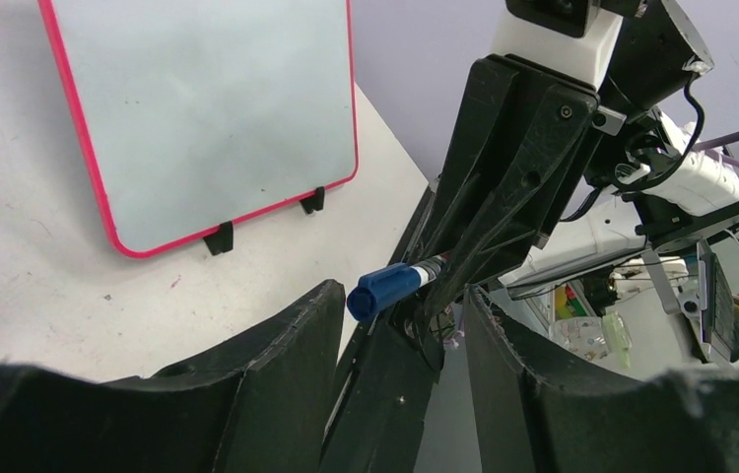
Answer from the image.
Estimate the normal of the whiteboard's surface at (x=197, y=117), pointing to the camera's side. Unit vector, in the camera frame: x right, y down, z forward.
(0.85, 0.14, -0.50)
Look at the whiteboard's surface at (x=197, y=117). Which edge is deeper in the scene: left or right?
the right edge
